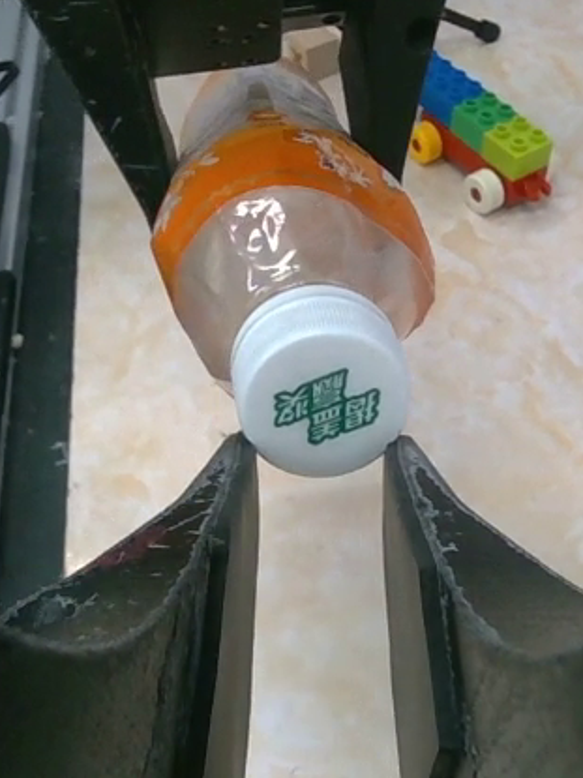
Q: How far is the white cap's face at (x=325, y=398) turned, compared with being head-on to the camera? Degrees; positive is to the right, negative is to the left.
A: 5
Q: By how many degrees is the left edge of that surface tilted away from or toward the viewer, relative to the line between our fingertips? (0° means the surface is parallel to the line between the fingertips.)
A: 5° toward.
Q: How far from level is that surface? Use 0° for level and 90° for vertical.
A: 70°.
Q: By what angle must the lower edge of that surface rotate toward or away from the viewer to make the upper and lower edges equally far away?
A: Turn it 33° toward the viewer.
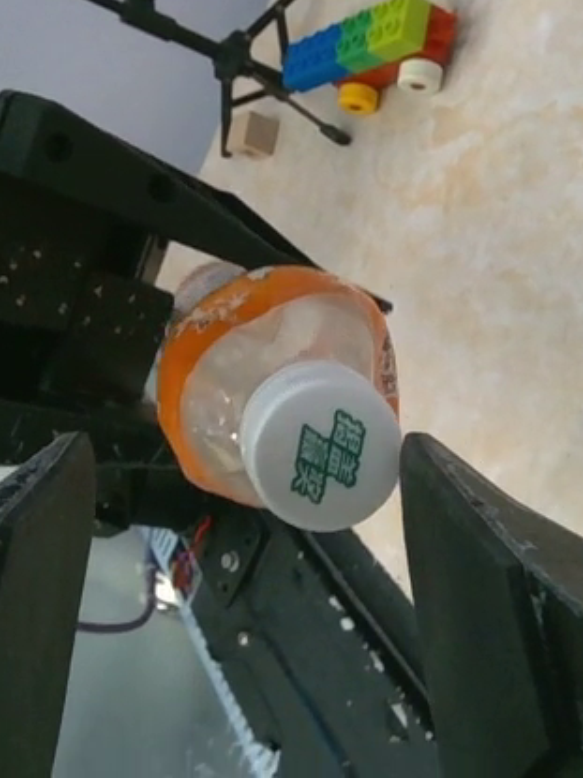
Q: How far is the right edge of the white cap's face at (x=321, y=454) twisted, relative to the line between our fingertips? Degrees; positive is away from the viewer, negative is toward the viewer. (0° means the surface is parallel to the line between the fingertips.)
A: 6
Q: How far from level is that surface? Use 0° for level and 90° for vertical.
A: 66°.
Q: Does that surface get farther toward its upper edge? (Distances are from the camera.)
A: No.
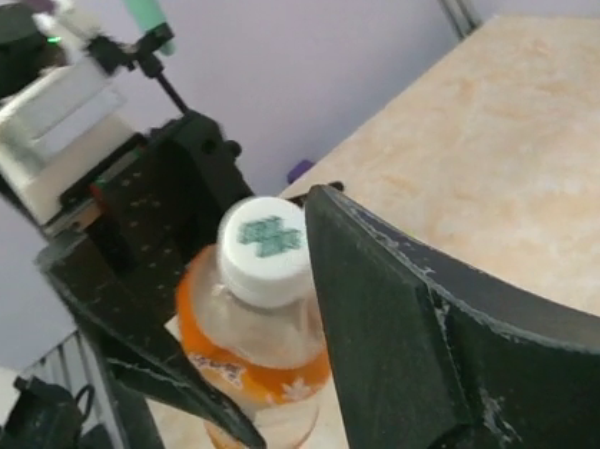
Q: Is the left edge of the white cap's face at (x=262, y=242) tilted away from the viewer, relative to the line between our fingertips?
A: Yes.
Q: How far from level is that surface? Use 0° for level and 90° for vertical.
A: 31°.
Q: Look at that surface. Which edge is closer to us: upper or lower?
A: Lower.
